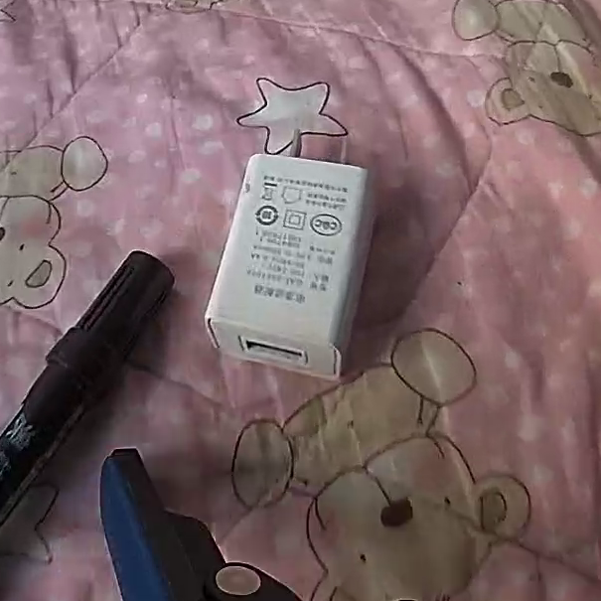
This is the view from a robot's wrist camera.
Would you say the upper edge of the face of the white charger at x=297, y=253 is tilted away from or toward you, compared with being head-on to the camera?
away
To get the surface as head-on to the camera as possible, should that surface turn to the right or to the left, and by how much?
turn it right by 5°
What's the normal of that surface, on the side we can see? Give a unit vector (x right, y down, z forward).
(-0.07, -0.40, -0.91)
